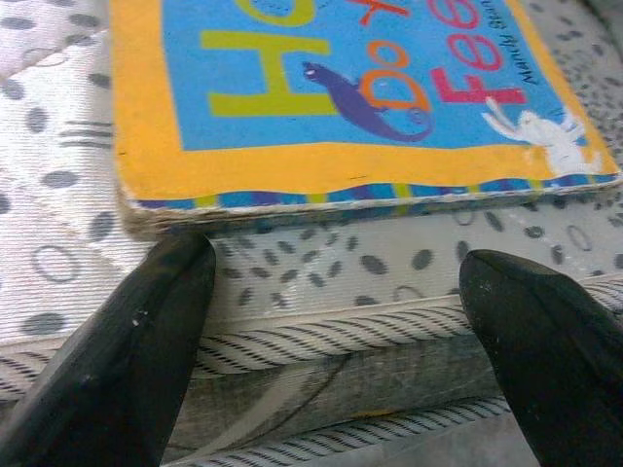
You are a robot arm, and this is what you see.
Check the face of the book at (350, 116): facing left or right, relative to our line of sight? Right.
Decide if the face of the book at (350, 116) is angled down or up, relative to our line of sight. Up.
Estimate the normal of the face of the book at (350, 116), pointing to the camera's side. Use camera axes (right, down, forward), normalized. x=0.29, y=-0.40, z=-0.87
